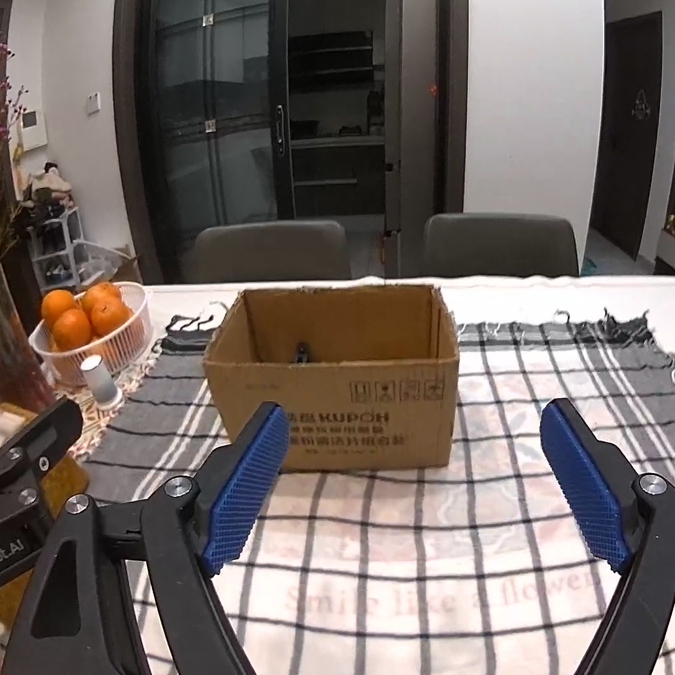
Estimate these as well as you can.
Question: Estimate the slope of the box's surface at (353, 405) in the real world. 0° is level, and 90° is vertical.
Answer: 90°.

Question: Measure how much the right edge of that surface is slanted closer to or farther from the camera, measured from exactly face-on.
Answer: Closer to the camera by 4°.

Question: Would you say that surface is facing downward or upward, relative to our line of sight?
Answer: Downward.

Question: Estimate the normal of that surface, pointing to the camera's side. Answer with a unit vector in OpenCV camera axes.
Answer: x=-0.09, y=0.57, z=-0.82

